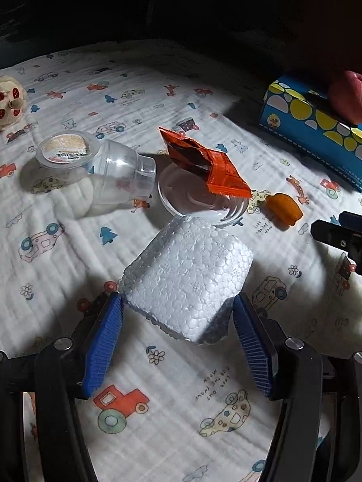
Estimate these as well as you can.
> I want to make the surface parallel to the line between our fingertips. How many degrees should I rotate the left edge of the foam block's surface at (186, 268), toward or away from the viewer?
turn it 7° away from the viewer
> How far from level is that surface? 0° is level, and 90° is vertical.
10°
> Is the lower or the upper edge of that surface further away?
the upper edge
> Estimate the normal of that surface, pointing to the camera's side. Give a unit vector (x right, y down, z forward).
[0.15, -0.64, -0.75]
